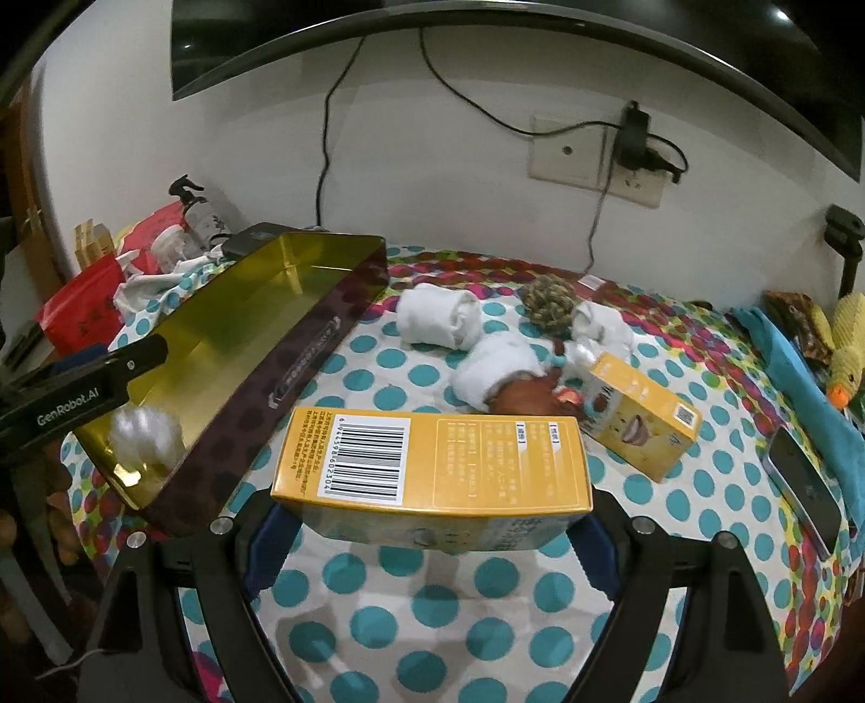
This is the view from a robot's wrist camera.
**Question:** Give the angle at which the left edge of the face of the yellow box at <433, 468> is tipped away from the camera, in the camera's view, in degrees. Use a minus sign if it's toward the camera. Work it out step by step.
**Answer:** Normal (right, down, forward): (-0.04, -0.67, -0.74)
Result: 2

